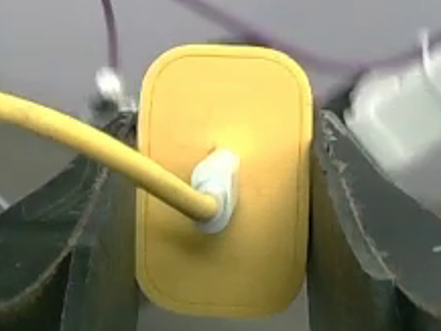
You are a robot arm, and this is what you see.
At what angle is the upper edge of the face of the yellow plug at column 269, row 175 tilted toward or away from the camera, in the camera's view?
Toward by 7 degrees.
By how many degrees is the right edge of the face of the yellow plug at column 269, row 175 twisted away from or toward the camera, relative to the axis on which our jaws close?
Toward by 2 degrees.
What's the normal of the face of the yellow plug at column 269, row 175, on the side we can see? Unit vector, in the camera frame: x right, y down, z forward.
[-0.05, 0.11, -0.99]
